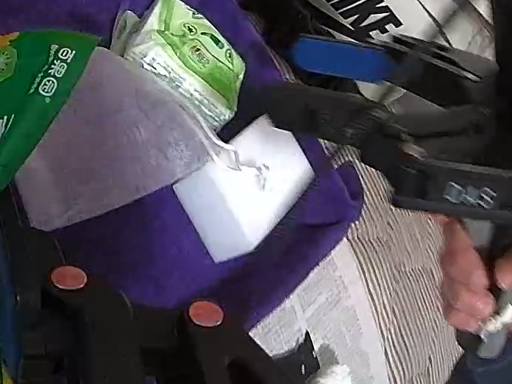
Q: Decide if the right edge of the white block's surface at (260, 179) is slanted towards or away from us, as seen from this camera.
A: away
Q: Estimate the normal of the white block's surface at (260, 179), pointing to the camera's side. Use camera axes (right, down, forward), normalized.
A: x=0.68, y=-0.31, z=-0.66
